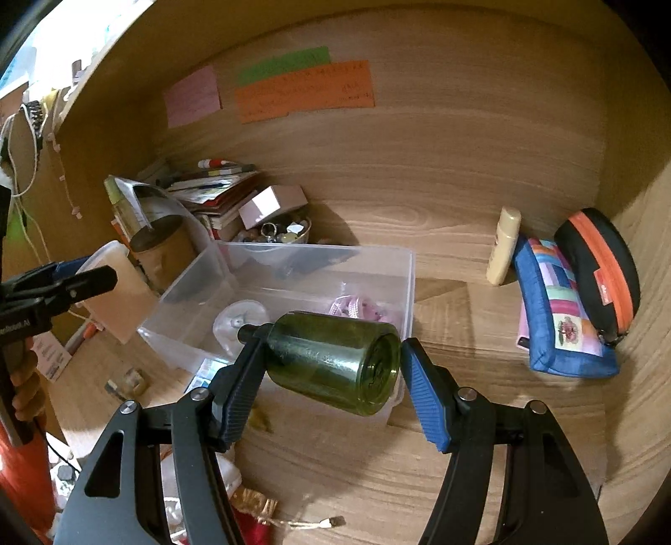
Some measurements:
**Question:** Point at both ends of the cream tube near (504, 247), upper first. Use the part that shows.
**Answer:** (512, 207) and (493, 285)

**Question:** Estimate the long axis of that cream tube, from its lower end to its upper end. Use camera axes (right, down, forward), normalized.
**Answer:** x=-0.14, y=-0.78, z=-0.61

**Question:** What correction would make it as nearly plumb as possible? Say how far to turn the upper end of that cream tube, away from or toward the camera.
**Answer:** 0 degrees.

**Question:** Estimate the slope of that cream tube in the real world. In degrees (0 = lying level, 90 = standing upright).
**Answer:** 89 degrees.

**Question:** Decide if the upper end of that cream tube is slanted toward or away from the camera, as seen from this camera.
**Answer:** Toward.

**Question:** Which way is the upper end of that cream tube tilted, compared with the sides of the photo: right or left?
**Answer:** Right.

